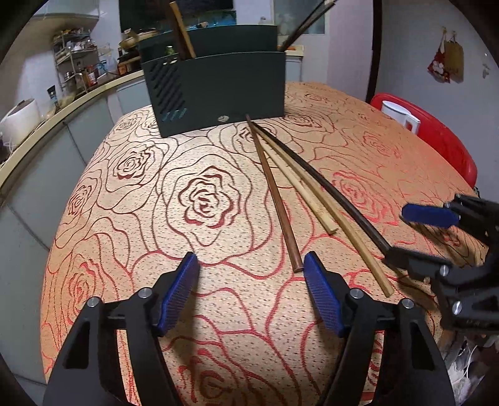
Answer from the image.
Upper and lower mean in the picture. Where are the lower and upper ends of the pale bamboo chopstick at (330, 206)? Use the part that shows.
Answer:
(392, 294) and (255, 126)
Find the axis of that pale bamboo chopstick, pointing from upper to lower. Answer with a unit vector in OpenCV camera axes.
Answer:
(0.34, 0.67, -0.66)
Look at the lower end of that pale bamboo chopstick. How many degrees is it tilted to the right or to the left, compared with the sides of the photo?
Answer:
39° right.
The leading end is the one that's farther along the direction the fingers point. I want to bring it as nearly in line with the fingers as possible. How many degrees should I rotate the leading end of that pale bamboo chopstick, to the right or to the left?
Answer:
Turn it 23° right.
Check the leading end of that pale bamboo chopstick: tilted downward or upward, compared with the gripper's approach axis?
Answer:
Up.
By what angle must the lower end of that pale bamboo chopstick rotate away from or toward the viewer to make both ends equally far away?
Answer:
Turn it 38° away from the viewer.
